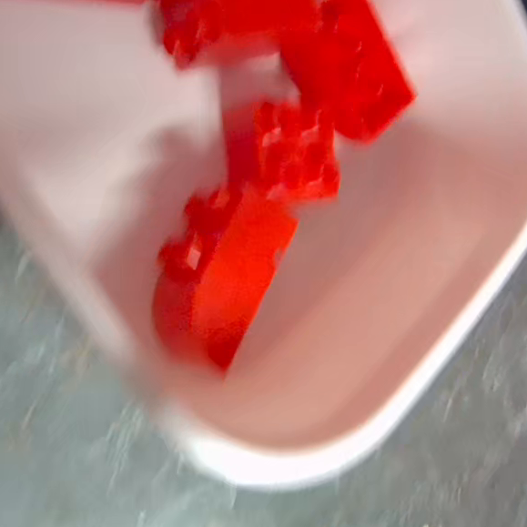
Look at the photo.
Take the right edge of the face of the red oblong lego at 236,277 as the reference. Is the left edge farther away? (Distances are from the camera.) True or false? false
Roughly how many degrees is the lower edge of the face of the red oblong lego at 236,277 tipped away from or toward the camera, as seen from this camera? 1 degree toward
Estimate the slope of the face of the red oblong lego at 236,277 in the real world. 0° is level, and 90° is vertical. 3 degrees
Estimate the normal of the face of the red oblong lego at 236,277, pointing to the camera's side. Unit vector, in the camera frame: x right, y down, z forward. x=0.48, y=-0.03, z=-0.88
